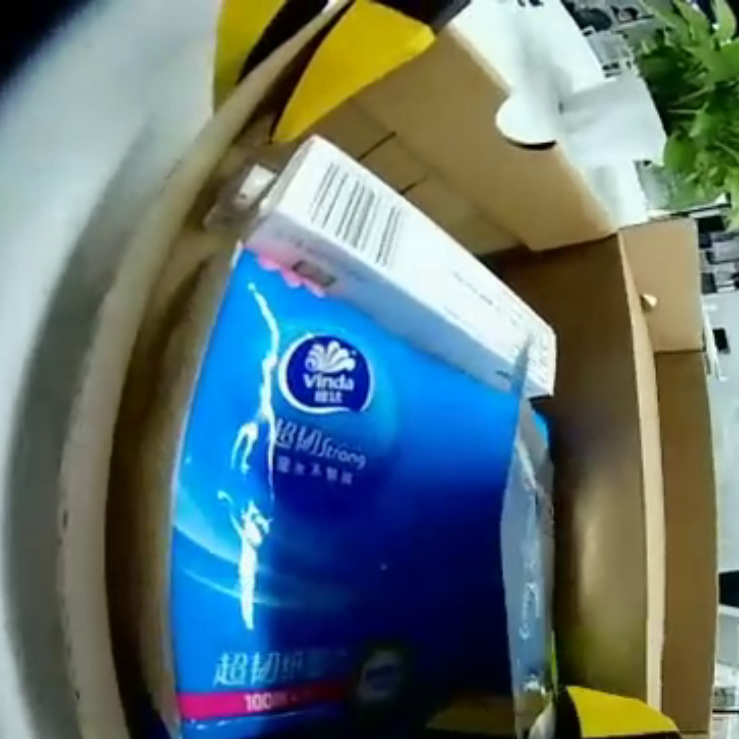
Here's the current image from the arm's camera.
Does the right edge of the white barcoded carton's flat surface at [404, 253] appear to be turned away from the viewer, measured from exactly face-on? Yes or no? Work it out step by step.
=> Normal (right, down, forward): [0.66, -0.26, -0.71]
Result: Yes
